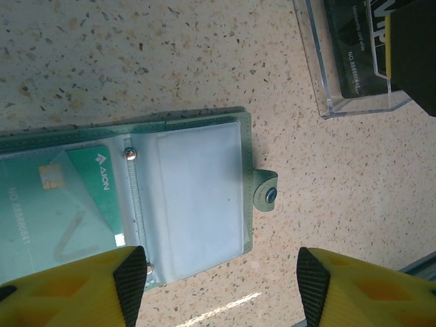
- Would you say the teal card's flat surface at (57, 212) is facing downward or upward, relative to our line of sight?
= downward
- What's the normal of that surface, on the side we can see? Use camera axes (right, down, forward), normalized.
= x=0.51, y=0.20, z=-0.84
